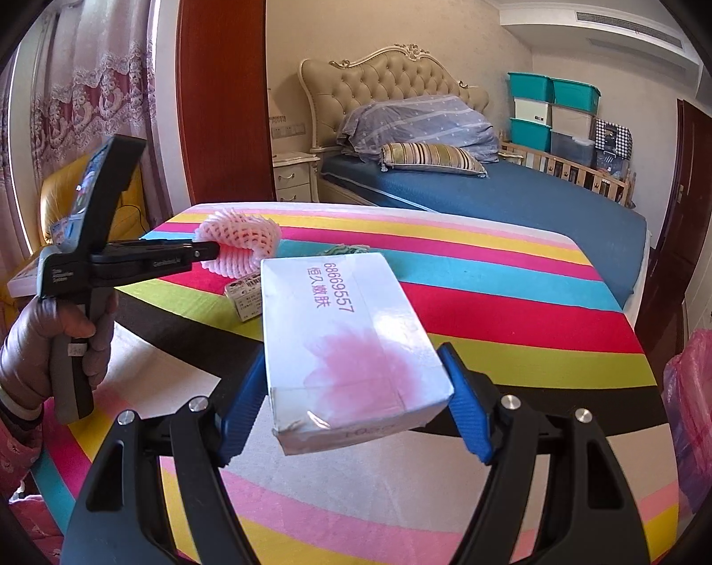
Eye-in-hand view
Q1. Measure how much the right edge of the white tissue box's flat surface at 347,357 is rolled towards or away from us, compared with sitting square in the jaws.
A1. 7 deg away from us

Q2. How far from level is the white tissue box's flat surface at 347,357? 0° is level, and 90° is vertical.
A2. 12 deg

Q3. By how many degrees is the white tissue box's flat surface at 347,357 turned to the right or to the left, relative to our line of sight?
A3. 7 deg to the right

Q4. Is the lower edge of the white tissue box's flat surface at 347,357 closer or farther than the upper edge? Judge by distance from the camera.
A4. closer

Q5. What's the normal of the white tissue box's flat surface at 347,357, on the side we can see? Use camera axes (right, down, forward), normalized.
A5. (0.12, -0.72, -0.68)

